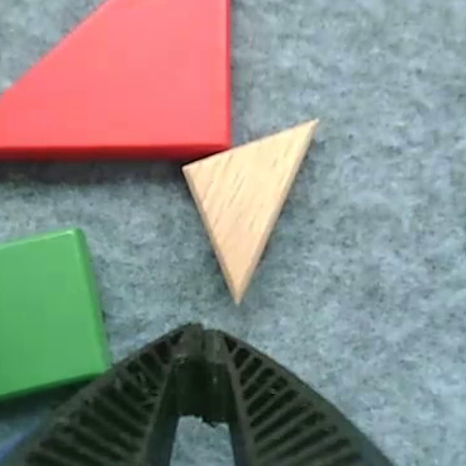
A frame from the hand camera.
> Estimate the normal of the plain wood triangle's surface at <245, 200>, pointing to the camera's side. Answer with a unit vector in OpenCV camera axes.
x=-0.02, y=-0.16, z=-0.99
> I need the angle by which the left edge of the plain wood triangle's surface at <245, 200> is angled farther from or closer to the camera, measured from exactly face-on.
0°
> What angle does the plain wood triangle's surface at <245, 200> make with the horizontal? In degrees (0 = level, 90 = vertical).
0°
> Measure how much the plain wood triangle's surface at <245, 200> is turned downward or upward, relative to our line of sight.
up by 12°
